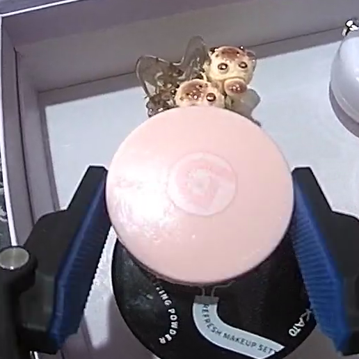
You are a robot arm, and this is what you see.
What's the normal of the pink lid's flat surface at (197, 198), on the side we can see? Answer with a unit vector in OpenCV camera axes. (-0.01, -0.33, -0.94)
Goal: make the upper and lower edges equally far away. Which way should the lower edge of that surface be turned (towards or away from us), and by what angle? turn it 17° away from us
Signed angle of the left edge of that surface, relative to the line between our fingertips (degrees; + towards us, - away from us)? 1
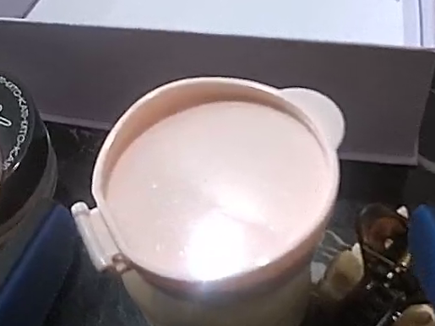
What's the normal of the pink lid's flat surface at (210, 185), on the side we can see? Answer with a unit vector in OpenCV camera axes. (-0.13, -0.59, -0.80)
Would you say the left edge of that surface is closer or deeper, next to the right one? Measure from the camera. deeper
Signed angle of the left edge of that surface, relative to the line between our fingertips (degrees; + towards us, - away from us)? -6
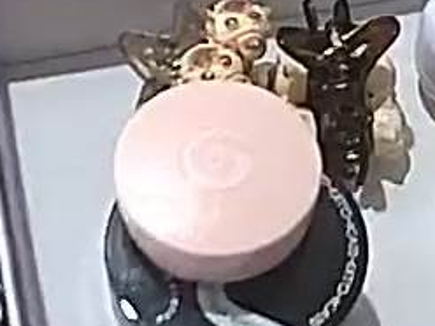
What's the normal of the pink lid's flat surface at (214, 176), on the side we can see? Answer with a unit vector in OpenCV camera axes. (0.02, -0.49, -0.87)
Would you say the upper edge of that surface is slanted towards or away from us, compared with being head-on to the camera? away
